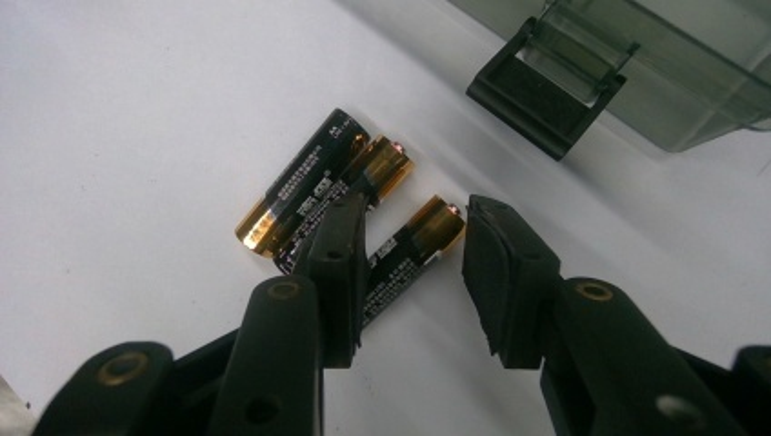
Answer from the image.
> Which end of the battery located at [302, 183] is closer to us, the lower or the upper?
Upper
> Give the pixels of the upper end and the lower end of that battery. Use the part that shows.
[355, 122] and [248, 246]
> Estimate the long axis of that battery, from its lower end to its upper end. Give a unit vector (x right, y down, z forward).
[0.66, -0.74, -0.09]
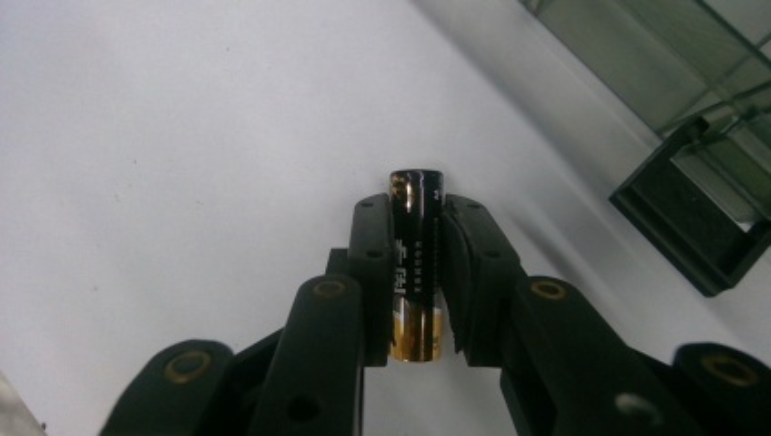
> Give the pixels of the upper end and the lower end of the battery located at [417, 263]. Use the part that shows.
[417, 169] and [417, 361]
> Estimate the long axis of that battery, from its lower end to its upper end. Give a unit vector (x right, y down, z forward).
[0.00, -1.00, -0.05]
